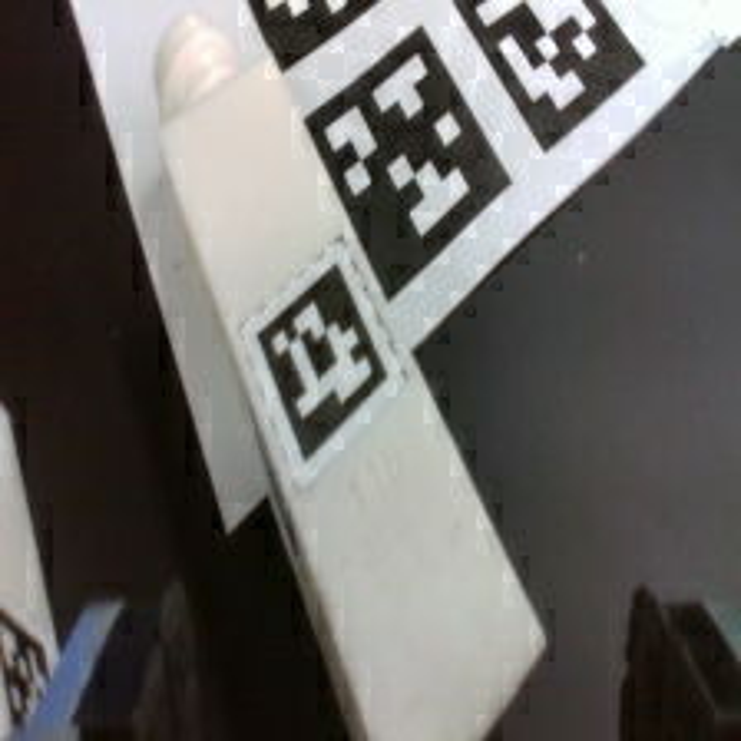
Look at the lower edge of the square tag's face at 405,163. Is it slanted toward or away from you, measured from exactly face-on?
toward

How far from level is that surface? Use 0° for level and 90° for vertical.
0 deg

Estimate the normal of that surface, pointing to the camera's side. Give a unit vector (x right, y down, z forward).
x=0.01, y=-0.53, z=-0.85

